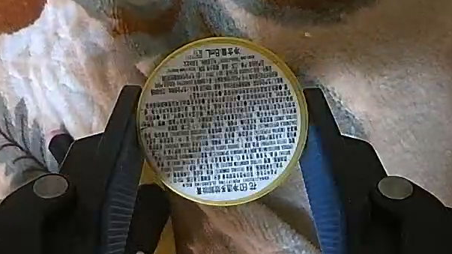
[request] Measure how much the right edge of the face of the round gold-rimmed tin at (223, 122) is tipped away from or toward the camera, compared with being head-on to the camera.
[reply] toward by 9 degrees
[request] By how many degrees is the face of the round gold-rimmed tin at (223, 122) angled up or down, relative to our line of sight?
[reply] 0 degrees
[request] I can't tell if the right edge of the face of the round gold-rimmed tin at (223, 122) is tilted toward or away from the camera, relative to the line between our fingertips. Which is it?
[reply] toward
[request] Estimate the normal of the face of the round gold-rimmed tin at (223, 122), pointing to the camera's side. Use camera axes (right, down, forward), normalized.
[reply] x=-0.15, y=0.01, z=-0.99
